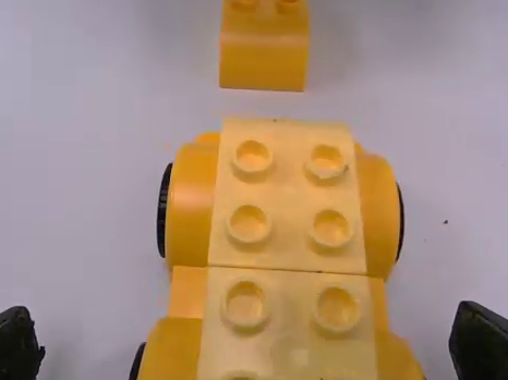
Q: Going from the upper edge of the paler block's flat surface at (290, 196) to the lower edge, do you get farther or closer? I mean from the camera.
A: Closer.
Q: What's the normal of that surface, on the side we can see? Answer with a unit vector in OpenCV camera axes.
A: x=0.05, y=-0.51, z=-0.86
